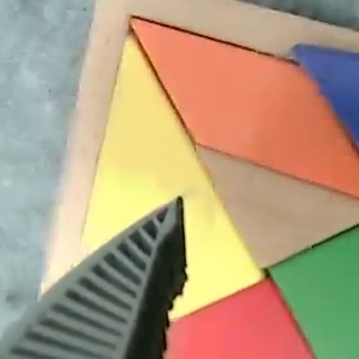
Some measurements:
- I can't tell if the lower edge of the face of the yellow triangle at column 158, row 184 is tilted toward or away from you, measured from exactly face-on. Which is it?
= away
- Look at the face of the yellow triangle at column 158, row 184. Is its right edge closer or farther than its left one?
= closer
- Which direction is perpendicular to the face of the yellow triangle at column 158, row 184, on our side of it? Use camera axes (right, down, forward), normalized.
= [-0.37, 0.26, -0.89]
